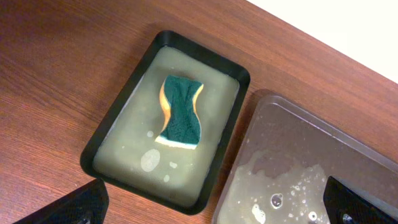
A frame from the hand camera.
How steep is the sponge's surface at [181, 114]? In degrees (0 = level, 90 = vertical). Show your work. Normal (right, down, forward): (0.20, -0.29, -0.94)
Up: (0.21, -0.34, -0.92)
Result: 3 degrees.
